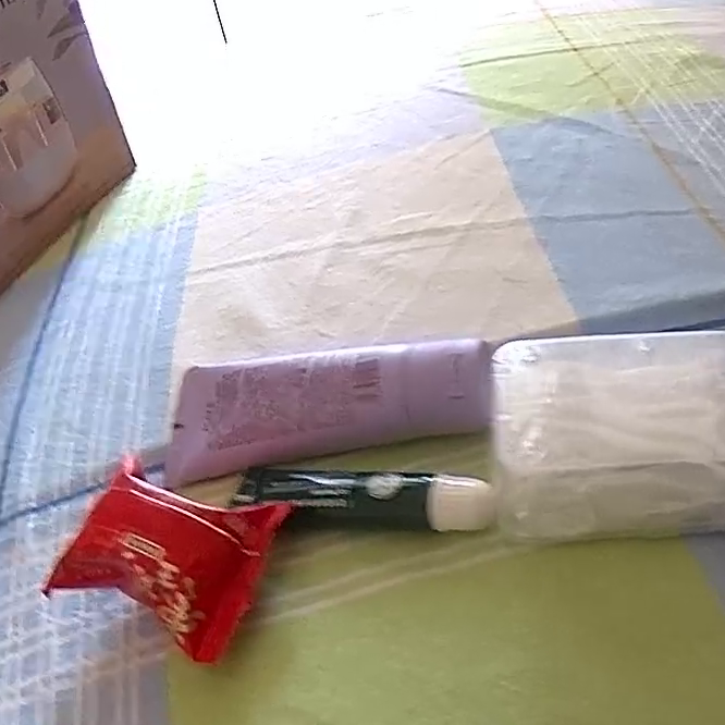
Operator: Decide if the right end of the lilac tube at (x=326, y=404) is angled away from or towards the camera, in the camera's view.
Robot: Towards
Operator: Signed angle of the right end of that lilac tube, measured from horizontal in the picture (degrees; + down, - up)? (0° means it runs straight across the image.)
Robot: -9
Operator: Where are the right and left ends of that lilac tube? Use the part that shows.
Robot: (x=498, y=379) and (x=156, y=436)
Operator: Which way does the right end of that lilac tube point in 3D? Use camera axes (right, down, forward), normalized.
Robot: (0.91, -0.14, -0.40)
